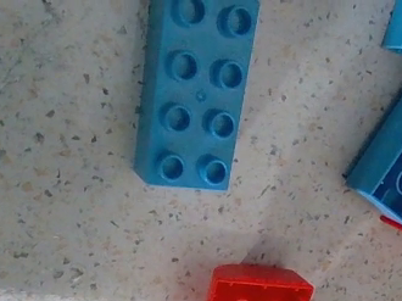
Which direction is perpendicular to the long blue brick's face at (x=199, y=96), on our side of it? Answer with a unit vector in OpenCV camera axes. (0.33, 0.16, -0.93)
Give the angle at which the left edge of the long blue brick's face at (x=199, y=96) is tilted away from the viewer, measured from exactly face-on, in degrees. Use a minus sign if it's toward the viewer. -19
